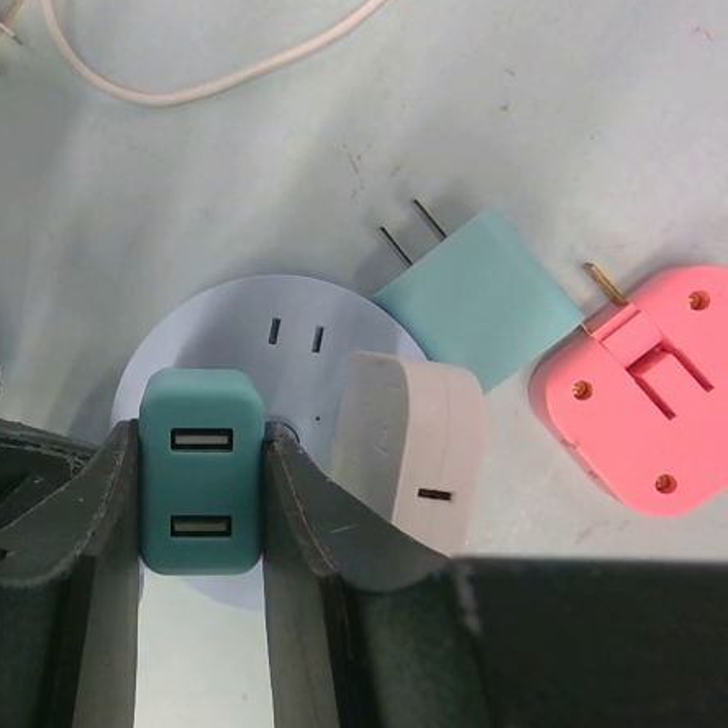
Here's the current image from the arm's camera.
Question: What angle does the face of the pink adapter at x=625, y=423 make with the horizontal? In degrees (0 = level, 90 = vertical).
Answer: 2°

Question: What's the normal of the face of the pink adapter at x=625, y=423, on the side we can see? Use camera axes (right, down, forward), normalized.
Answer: [0.05, 0.04, -1.00]

